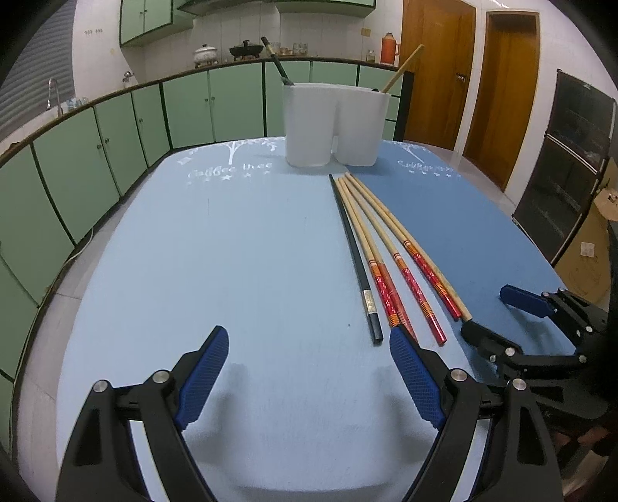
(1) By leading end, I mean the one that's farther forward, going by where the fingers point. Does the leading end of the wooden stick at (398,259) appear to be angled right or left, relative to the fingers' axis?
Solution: left
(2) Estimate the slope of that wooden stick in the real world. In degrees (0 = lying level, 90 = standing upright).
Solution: 0 deg
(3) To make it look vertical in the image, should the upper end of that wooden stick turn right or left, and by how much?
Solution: turn it 31 deg right
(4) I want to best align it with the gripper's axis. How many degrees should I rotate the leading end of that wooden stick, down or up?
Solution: turn it 31 deg down
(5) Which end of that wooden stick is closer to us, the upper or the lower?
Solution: the lower end
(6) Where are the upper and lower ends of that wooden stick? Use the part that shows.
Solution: (345,179) and (443,344)
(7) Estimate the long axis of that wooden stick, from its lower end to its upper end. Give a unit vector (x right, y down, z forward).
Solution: (-0.20, -0.68, 0.70)
